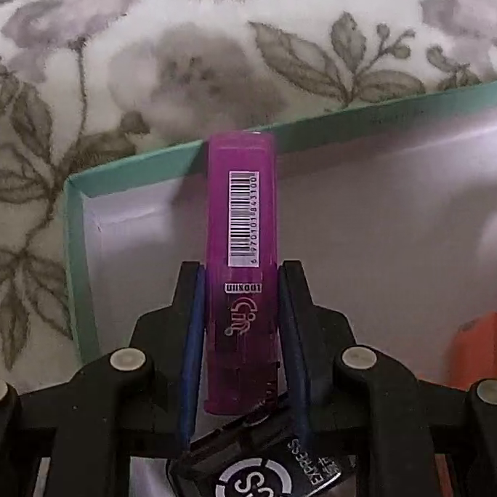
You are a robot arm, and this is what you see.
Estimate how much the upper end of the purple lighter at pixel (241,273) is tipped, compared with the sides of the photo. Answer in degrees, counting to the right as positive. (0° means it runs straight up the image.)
-1
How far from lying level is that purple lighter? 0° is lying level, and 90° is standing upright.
16 deg
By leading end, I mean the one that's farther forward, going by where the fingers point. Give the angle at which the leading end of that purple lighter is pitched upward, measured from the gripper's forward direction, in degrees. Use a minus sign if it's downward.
62
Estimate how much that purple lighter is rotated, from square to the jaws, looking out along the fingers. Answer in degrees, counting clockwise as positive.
-1
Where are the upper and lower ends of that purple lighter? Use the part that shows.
(240,131) and (242,414)
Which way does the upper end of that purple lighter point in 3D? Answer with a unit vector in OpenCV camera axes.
x=-0.01, y=-1.00, z=0.02
